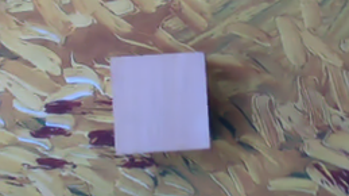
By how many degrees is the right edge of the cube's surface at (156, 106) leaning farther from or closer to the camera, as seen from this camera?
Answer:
closer by 1°
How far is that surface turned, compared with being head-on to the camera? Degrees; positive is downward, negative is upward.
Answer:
3
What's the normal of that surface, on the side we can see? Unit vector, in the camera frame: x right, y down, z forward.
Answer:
(0.01, 0.04, -1.00)
